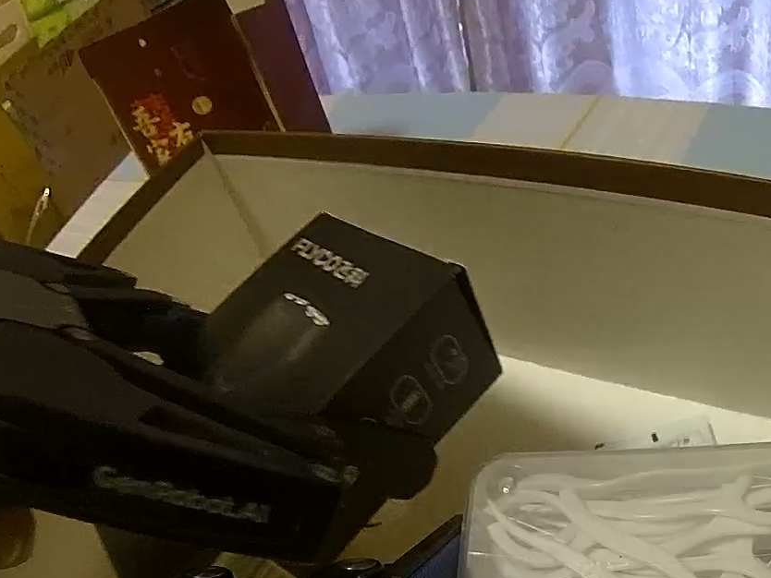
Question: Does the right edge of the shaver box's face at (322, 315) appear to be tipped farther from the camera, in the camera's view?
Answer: no

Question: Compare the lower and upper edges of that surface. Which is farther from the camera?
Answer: upper

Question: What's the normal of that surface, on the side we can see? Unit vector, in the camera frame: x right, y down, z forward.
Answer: [-0.39, -0.68, -0.62]

